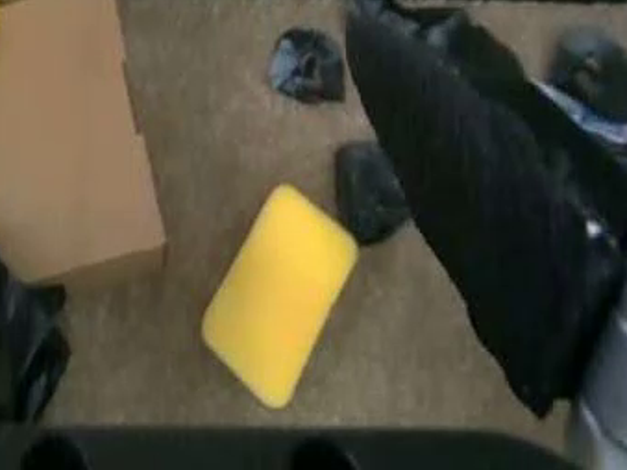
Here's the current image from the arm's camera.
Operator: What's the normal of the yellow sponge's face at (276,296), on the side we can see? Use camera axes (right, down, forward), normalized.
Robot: x=0.18, y=-0.19, z=-0.96
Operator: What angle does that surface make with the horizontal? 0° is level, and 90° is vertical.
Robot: 83 deg
